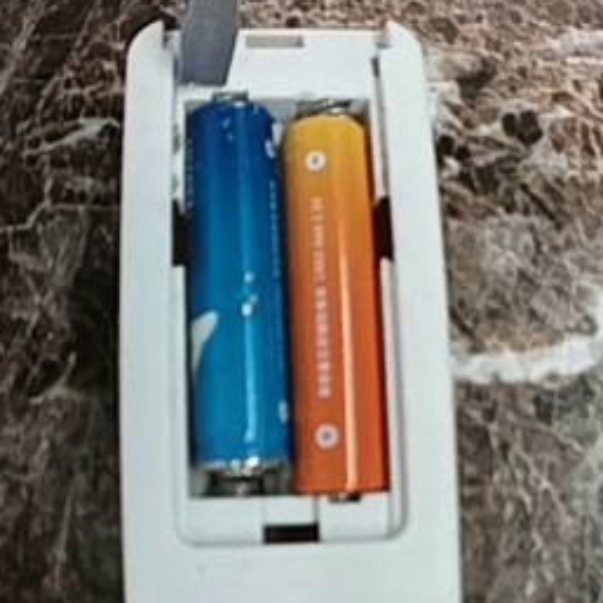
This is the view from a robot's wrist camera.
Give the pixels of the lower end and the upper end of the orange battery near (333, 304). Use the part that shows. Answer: (339, 494) and (325, 114)
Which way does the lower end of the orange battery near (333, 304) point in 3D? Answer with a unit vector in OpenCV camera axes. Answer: x=0.03, y=0.97, z=-0.25
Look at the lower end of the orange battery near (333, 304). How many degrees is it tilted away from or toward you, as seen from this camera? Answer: Toward by 15°
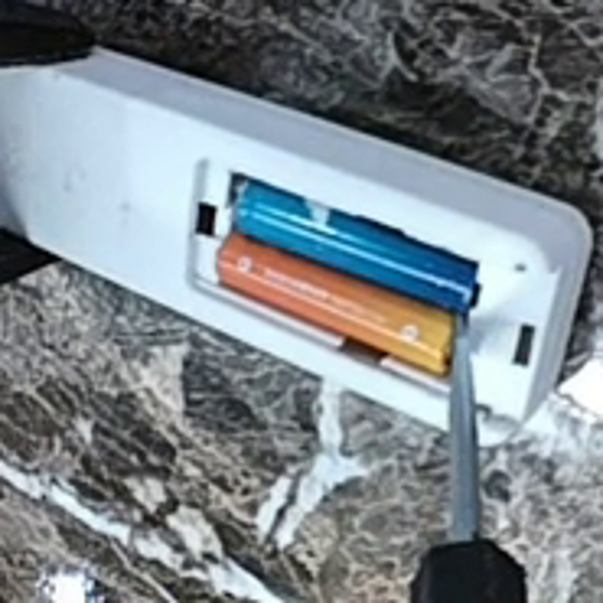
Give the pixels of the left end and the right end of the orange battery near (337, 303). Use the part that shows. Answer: (218, 255) and (455, 351)
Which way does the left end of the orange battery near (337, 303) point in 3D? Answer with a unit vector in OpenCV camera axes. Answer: x=-0.84, y=-0.35, z=0.42
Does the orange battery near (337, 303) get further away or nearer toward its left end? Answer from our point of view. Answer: Further away
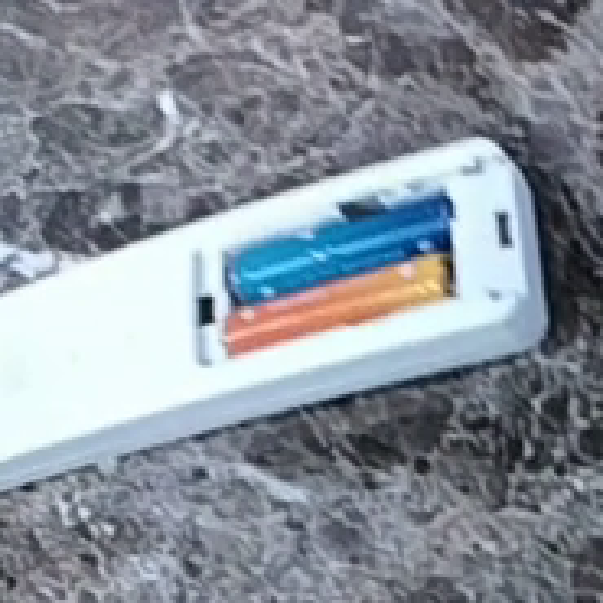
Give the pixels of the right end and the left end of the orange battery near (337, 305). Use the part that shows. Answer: (451, 275) and (223, 337)
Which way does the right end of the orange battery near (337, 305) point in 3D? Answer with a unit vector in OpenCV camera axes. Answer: x=0.90, y=-0.24, z=-0.36
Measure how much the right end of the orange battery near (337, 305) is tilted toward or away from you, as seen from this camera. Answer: Toward by 19°
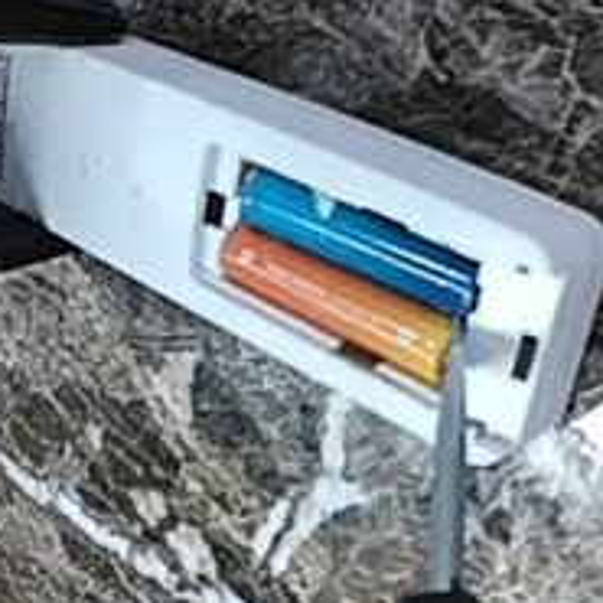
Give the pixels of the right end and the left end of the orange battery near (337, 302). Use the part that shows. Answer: (451, 357) and (222, 246)
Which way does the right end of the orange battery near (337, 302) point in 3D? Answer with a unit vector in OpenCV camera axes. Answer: x=0.77, y=0.38, z=-0.52
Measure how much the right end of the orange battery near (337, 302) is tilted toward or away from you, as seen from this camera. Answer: Toward by 30°
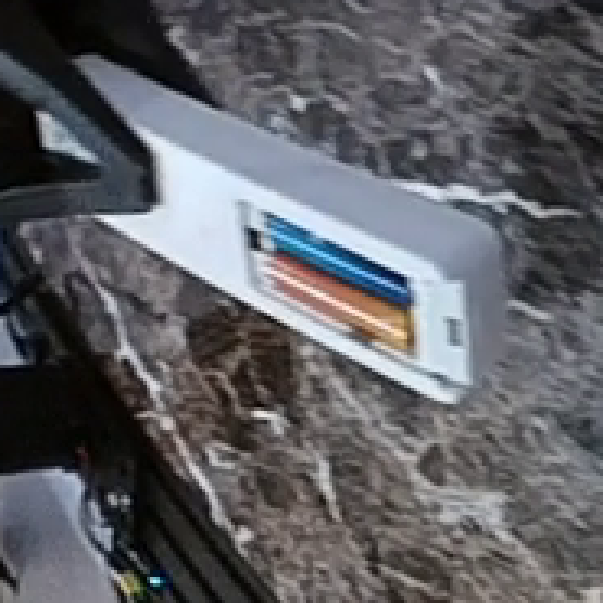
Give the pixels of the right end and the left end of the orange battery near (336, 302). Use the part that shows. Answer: (417, 339) and (255, 263)
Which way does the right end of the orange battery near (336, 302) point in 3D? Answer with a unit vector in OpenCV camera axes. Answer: x=0.73, y=0.33, z=-0.60
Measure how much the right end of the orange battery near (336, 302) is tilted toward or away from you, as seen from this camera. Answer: Toward by 36°
